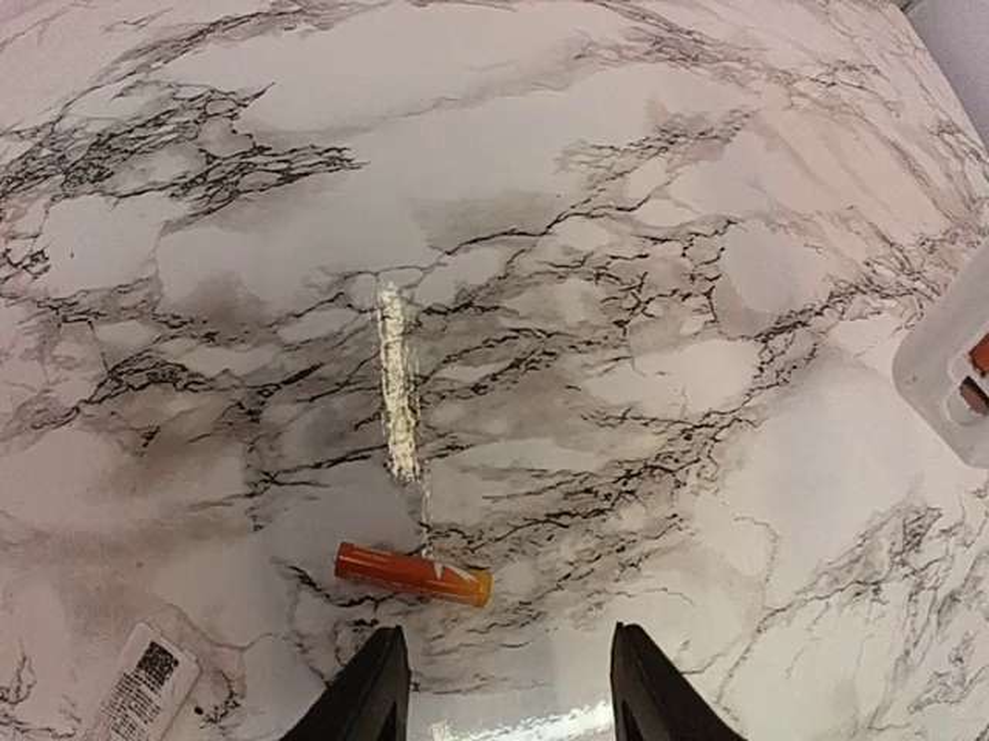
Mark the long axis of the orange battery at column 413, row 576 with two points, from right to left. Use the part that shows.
column 490, row 591 and column 336, row 558

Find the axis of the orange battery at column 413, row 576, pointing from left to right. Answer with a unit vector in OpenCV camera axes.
[0.97, 0.23, 0.09]

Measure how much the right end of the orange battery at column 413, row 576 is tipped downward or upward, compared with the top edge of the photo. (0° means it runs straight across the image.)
12° down.

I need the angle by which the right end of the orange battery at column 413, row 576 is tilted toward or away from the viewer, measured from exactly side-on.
1° away.

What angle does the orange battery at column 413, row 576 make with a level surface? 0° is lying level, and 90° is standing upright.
3°.

